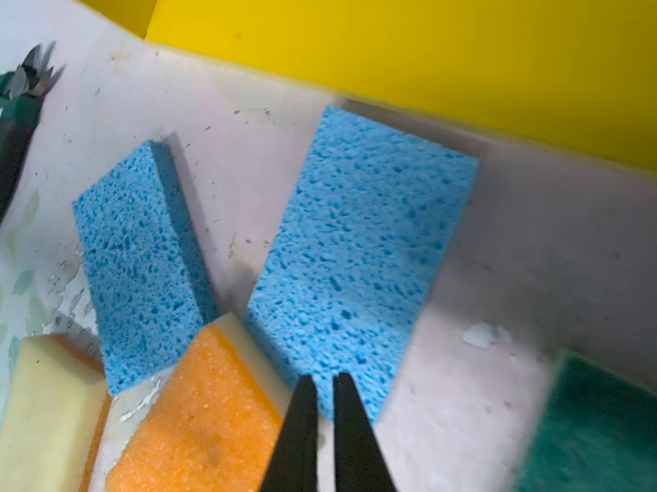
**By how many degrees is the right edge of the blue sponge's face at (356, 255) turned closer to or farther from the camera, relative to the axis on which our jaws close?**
closer to the camera by 26°

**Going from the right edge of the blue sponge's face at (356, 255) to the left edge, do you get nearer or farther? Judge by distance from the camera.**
farther

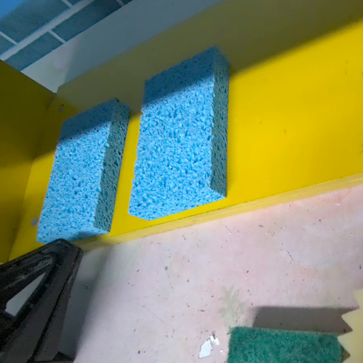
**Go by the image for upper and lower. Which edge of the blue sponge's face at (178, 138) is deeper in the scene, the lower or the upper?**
the upper edge

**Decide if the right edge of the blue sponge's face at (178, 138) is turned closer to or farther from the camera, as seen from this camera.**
closer to the camera

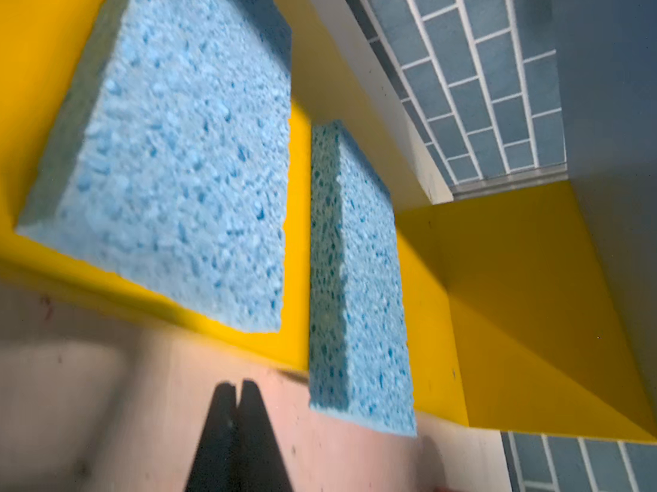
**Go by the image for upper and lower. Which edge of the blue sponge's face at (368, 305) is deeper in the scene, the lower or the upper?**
the upper edge

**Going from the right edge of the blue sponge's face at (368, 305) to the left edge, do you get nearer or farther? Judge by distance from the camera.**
nearer

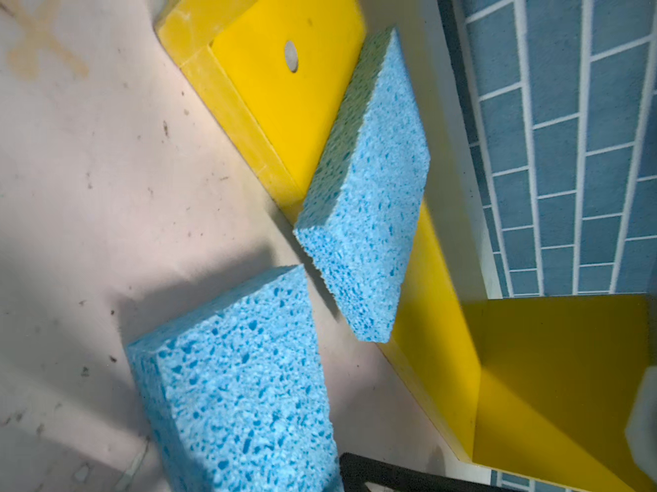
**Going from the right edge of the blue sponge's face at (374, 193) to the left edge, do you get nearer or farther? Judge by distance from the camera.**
nearer

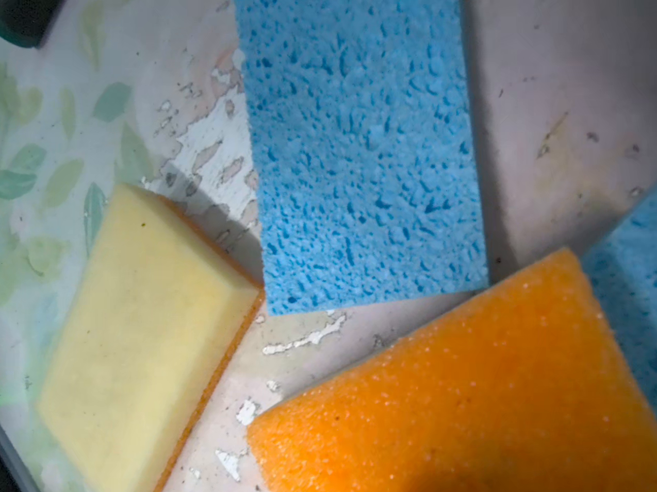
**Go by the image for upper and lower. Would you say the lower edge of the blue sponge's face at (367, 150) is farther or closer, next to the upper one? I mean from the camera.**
closer

